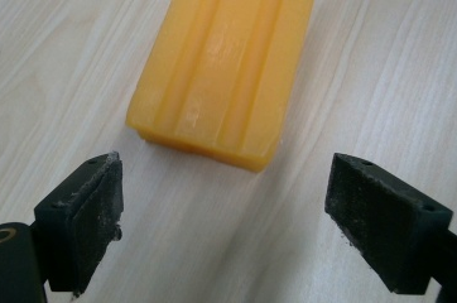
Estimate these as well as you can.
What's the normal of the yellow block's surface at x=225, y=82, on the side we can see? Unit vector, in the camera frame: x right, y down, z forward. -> (0.01, -0.23, -0.97)
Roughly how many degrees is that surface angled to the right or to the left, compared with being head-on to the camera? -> 1° left
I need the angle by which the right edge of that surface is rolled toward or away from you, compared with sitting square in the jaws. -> 5° toward
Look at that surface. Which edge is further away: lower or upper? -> upper
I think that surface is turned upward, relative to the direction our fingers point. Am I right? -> yep
